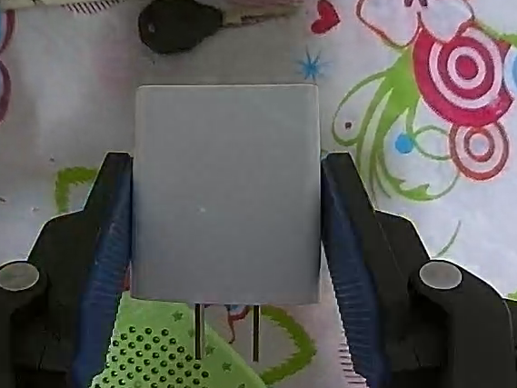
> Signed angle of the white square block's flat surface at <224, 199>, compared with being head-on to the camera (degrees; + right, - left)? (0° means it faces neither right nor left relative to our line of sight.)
-7
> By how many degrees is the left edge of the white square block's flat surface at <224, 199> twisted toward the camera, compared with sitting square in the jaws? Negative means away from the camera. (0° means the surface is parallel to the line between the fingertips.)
-7
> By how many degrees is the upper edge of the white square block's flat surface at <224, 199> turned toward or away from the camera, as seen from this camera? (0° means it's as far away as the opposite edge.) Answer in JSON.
{"direction": "toward", "degrees": 2}
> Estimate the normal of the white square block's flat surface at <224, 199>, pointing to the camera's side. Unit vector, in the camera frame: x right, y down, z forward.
x=-0.06, y=0.03, z=-1.00
